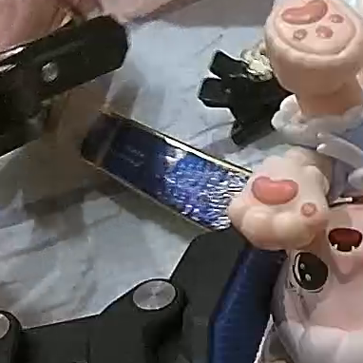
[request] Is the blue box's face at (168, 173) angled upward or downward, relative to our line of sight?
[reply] up
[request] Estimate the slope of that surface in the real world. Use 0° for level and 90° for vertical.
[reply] 2 deg
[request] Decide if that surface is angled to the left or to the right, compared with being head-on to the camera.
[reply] left
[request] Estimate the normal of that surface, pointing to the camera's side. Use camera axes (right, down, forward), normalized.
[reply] [-0.56, -0.36, -0.75]
